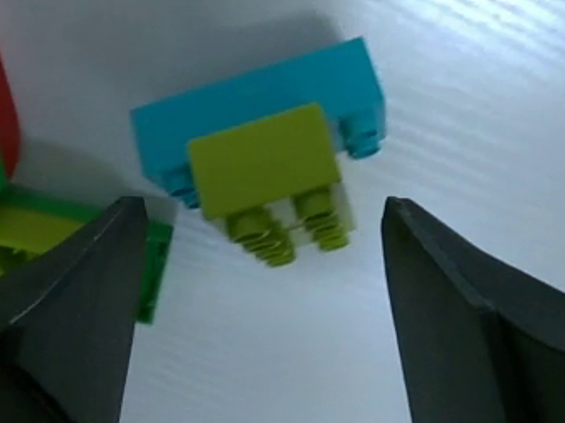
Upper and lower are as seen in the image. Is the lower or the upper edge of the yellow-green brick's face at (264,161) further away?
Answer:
Upper.
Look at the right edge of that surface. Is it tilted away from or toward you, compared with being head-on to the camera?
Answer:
Toward.
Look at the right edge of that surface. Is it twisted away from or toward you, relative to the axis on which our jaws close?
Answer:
Toward.
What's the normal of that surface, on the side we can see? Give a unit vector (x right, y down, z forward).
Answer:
x=-0.14, y=-0.22, z=-0.97
